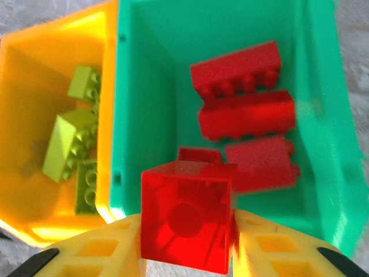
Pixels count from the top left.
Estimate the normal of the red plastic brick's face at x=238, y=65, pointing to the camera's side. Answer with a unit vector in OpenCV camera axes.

(-0.32, -0.15, -0.93)

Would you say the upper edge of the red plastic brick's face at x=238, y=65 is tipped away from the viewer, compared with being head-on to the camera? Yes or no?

yes

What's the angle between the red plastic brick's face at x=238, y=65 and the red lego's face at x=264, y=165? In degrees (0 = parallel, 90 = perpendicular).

0°

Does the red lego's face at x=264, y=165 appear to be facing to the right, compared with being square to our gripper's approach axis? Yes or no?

no

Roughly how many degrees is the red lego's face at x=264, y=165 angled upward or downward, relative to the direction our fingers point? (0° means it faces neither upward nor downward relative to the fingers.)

up by 35°

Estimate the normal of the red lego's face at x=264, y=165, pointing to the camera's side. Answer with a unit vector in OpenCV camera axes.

(-0.33, -0.15, -0.93)

